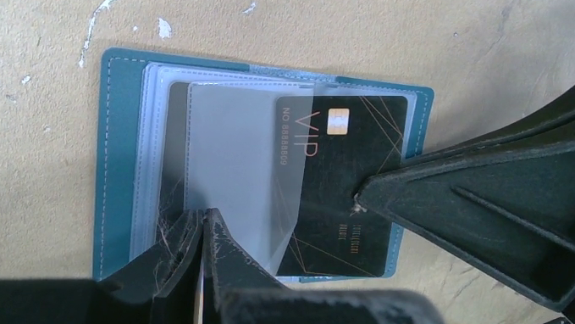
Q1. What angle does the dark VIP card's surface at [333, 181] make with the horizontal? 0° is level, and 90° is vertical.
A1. 3 degrees.

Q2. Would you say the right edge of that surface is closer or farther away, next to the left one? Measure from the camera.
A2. Farther away.

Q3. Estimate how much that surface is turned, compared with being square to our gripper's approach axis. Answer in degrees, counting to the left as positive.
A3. -20

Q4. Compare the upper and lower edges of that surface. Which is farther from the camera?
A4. The lower edge.

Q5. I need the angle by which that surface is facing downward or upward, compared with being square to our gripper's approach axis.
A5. Upward by 35 degrees.

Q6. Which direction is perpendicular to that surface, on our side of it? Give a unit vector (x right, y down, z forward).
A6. [0.45, 0.23, -0.86]

